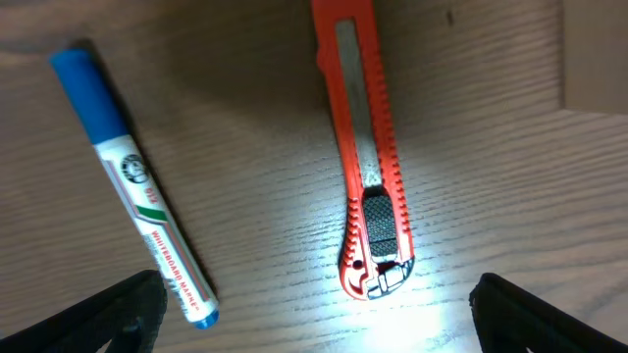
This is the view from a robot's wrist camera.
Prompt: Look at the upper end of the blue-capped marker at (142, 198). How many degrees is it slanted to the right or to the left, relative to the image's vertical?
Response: To the left by 28°

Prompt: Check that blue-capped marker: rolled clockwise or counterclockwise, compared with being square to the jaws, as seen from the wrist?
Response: Counterclockwise

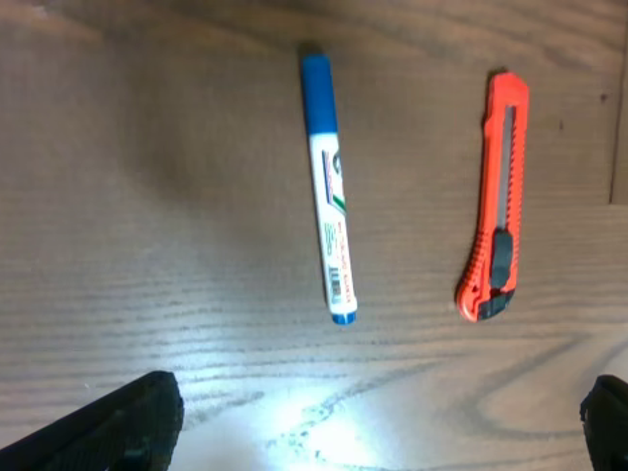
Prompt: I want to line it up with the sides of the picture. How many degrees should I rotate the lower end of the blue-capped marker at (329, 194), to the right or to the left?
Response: Turn it to the left by 6°

